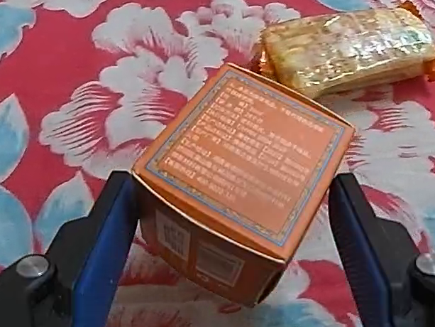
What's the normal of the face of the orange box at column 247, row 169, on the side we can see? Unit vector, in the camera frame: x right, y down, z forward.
(0.07, -0.50, -0.86)
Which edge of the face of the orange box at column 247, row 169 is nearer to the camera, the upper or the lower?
lower
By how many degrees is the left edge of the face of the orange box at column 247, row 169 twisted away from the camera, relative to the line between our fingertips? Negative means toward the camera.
-5
